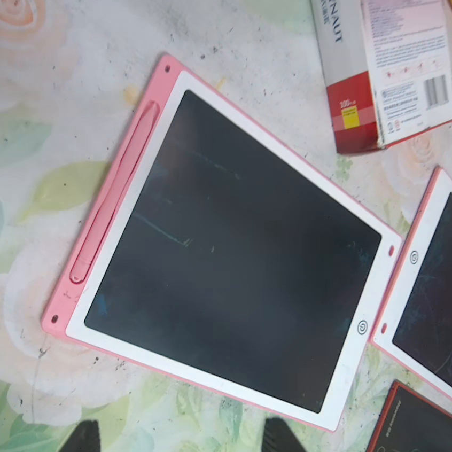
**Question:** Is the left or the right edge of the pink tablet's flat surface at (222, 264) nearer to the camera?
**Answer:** the left edge

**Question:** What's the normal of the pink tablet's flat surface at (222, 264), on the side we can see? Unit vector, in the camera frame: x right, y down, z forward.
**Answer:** [0.50, 0.04, -0.86]

